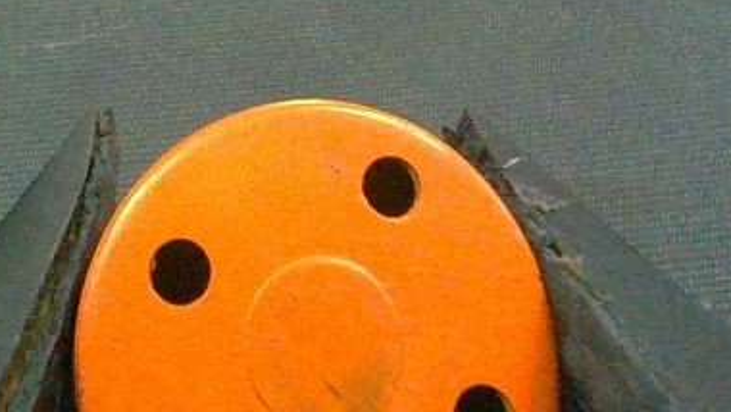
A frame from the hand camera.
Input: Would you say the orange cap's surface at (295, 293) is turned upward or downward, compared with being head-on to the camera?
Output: up
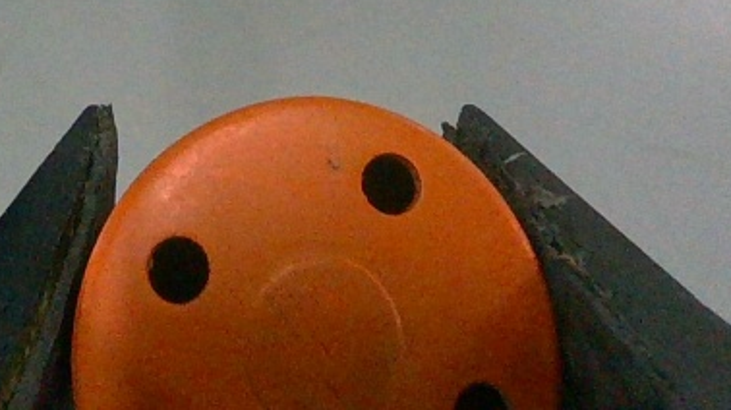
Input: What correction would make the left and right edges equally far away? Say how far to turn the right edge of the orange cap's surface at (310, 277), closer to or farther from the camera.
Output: turn it 5° closer to the camera
